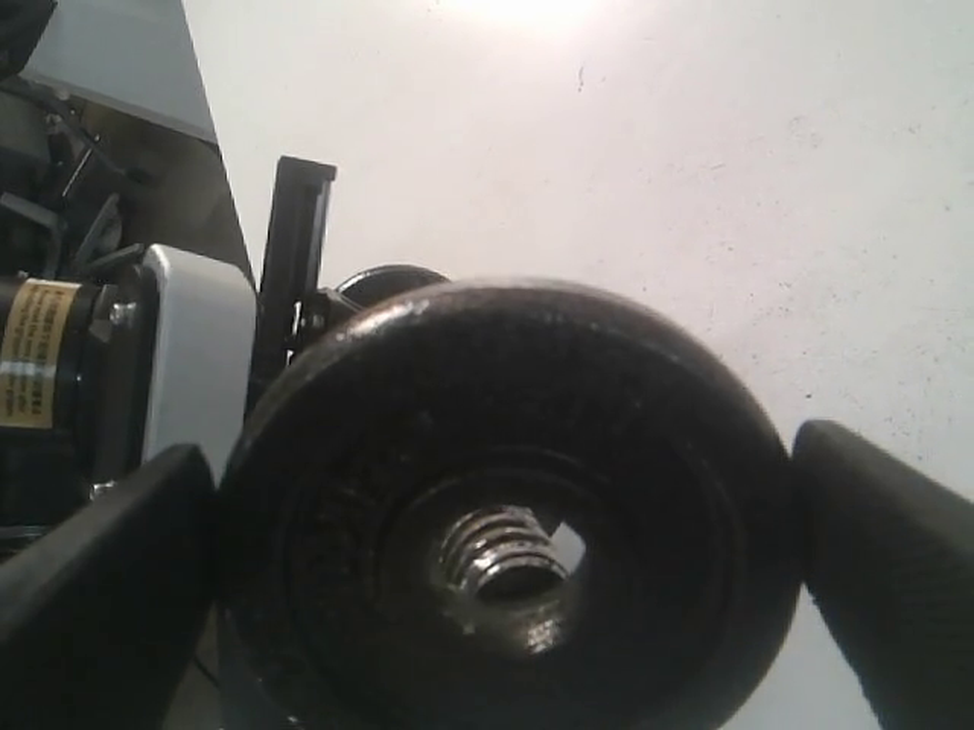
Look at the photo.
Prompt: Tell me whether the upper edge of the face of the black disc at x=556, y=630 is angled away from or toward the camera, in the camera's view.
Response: toward

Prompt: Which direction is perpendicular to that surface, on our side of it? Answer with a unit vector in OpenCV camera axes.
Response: [0.01, 0.22, -0.98]

